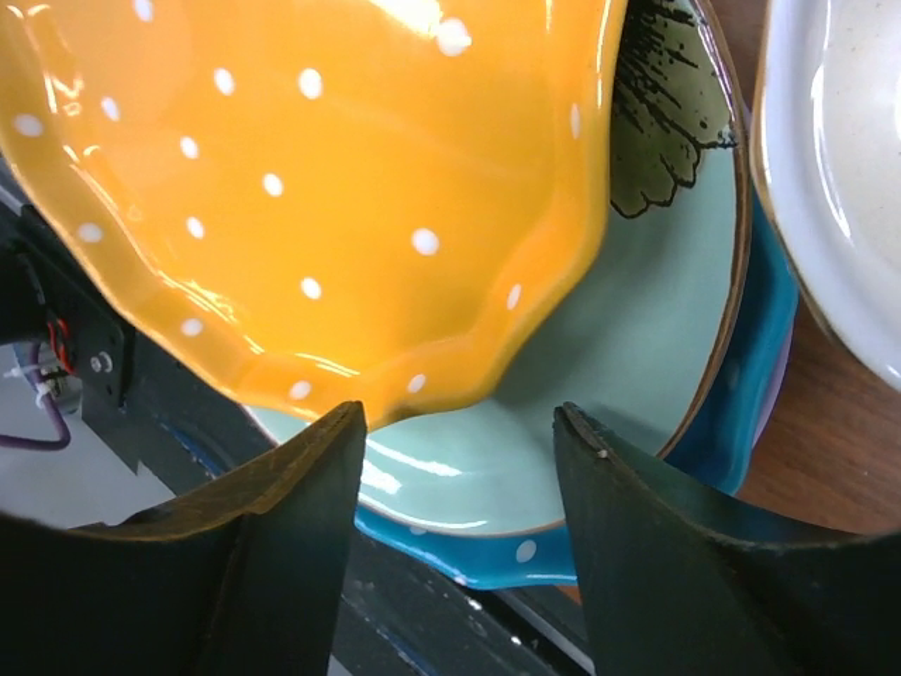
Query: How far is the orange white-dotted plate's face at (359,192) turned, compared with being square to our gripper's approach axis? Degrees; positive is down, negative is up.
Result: -21
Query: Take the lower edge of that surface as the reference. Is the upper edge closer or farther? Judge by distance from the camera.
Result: Closer.
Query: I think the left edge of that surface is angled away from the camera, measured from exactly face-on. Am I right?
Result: Yes.
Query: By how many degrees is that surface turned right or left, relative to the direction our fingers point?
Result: 26° left.
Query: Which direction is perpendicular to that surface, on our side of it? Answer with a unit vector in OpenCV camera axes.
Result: [-0.43, 0.43, -0.79]
